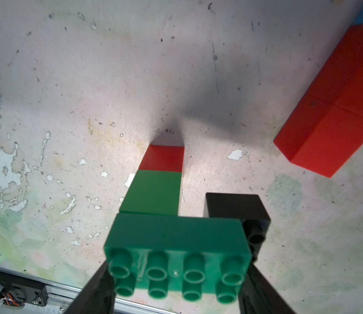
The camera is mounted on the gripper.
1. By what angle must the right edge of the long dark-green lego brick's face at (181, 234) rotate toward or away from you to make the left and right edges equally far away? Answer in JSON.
{"turn": "toward", "degrees": 2}
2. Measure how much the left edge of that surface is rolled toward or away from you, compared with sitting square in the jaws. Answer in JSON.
{"direction": "none", "degrees": 0}
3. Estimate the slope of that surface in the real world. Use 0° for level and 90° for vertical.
85 deg
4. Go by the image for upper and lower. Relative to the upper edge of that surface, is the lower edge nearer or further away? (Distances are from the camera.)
nearer
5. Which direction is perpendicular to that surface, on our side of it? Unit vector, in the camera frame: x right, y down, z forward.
x=0.02, y=-0.83, z=-0.55
